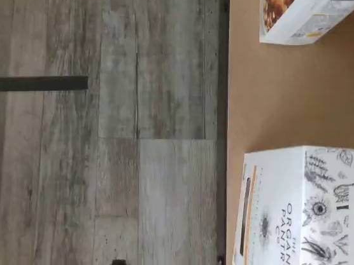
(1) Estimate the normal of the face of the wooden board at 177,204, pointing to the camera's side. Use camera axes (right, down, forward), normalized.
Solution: [0.04, -0.09, -1.00]
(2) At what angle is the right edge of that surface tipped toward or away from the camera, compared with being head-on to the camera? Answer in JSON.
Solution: {"direction": "away", "degrees": 2}
